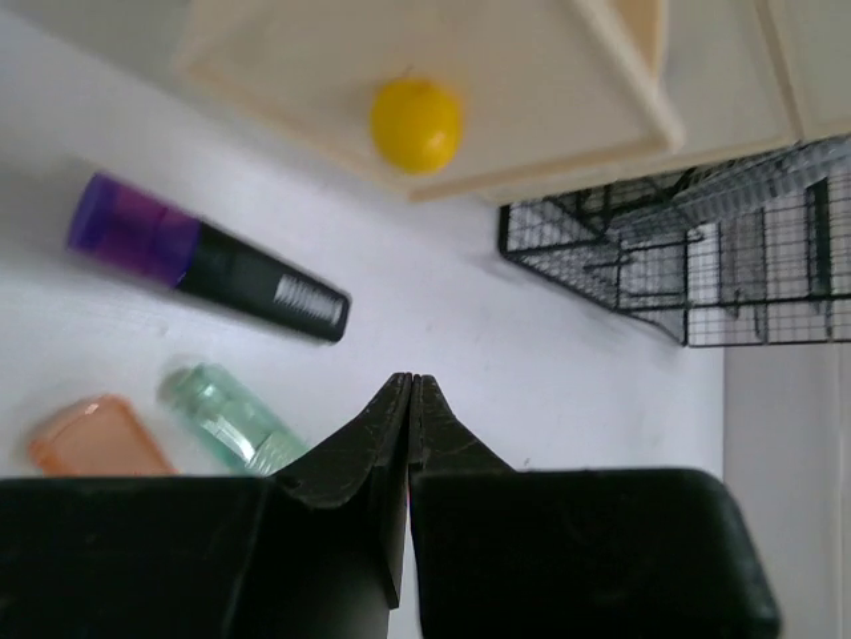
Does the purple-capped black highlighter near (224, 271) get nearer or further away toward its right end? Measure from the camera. Further away.
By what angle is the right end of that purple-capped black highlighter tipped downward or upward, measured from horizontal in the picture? Down by 23 degrees.
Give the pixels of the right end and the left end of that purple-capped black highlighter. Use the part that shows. (347, 324) and (76, 208)
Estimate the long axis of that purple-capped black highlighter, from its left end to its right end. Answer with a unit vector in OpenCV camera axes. [0.61, 0.31, 0.73]
